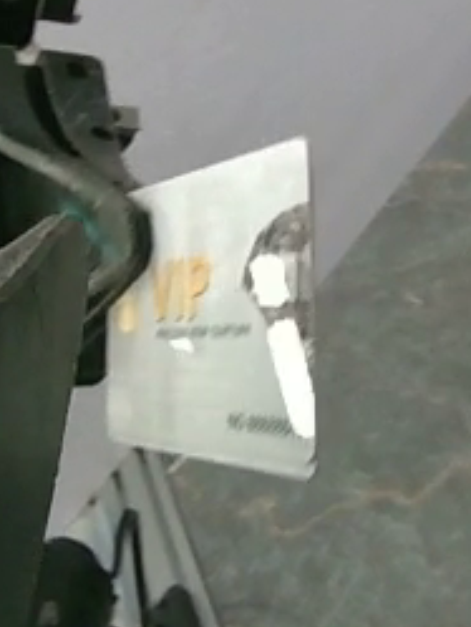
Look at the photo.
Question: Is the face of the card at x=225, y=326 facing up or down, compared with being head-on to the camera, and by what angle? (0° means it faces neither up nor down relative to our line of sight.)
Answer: 0 degrees

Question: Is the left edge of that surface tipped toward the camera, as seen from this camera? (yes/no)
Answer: no

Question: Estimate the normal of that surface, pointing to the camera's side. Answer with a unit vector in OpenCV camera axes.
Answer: [-0.87, -0.01, -0.50]

